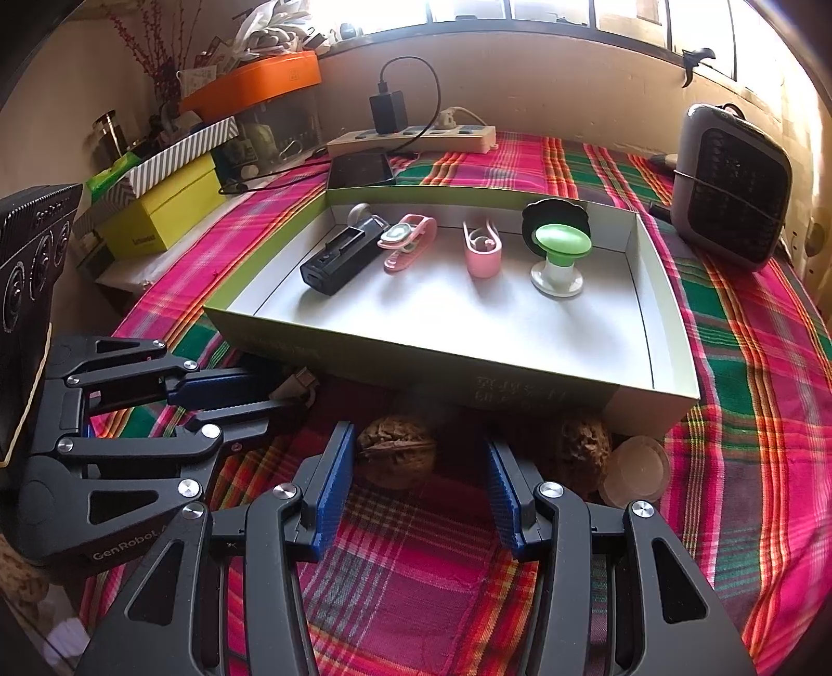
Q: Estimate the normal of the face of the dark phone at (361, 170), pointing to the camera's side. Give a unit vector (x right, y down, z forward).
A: (-0.13, -0.64, -0.75)
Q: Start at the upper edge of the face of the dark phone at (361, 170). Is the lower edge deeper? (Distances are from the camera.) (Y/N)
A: N
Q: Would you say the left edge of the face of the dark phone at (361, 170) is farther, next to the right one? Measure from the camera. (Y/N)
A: Y
